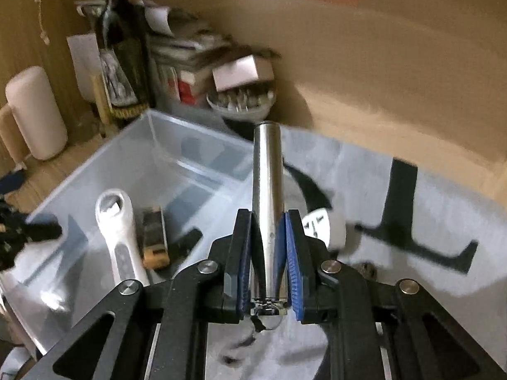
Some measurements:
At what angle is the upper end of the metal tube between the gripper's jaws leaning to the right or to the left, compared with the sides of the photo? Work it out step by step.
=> Ends: upper x=267, y=121; lower x=268, y=314
Result: 0°
